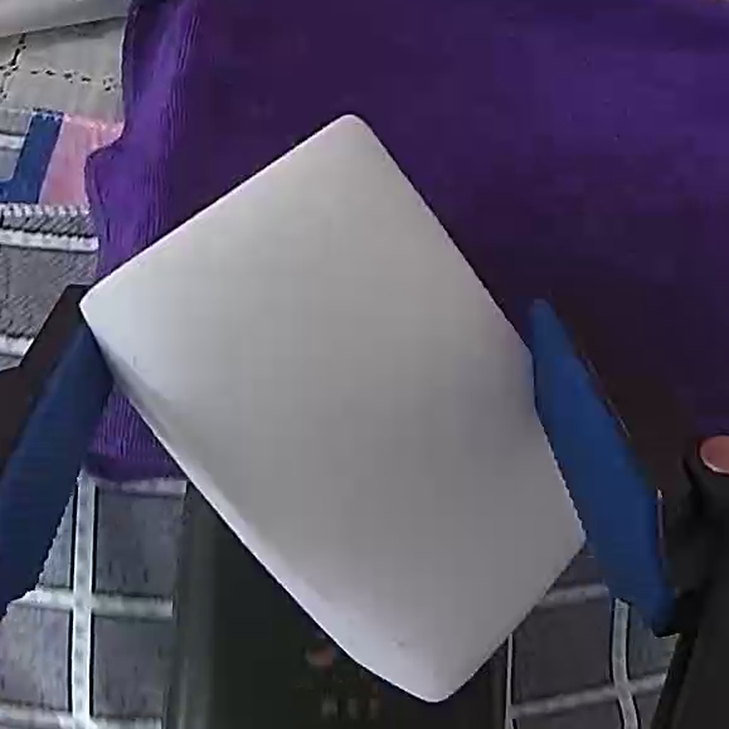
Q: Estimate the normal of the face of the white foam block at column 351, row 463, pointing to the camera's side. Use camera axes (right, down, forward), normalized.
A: x=0.26, y=0.10, z=-0.96
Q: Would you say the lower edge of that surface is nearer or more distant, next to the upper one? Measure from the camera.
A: More distant.
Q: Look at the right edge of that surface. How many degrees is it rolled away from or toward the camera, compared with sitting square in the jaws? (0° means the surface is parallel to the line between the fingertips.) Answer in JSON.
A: {"direction": "away", "degrees": 11}
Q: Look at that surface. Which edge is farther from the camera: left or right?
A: Right.
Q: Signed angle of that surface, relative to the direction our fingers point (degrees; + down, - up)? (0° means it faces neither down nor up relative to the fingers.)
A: -29
